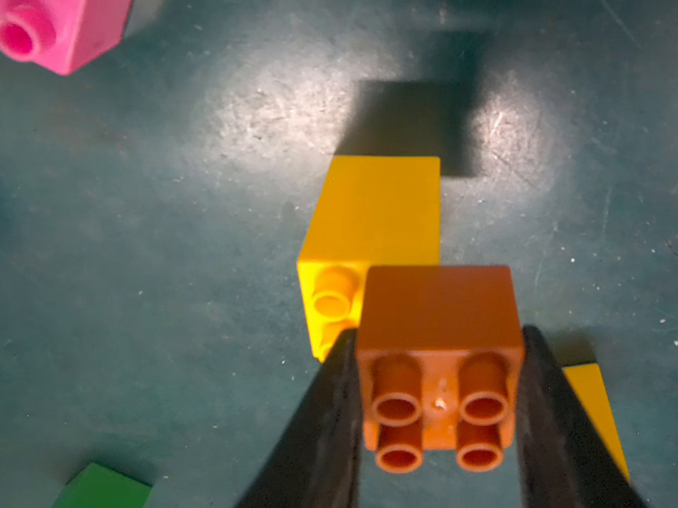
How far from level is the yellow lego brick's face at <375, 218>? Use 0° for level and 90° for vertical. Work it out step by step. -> Normal (right, down, forward): [-0.07, -0.64, -0.76]
Up: [-0.16, 0.72, -0.67]
Result: 87 degrees
